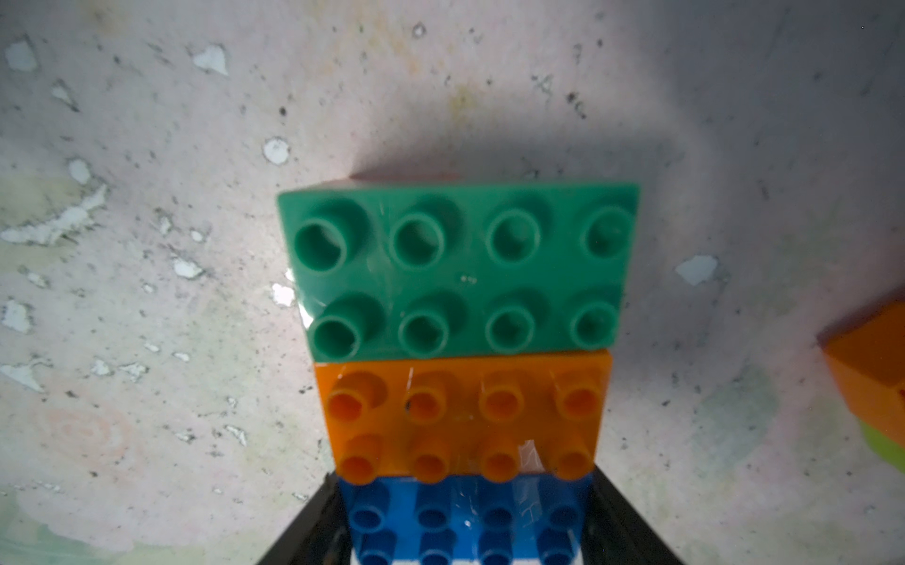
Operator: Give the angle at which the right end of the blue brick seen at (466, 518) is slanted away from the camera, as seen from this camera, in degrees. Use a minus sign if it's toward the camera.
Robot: 0
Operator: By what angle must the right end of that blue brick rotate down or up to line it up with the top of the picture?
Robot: Turn it down by 1 degree.
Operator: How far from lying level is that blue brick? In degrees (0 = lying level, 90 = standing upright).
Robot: 1 degree.
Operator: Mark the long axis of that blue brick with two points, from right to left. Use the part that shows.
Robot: (601, 517) and (334, 519)
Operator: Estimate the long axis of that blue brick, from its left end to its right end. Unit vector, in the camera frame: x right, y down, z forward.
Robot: [1.00, -0.03, -0.03]
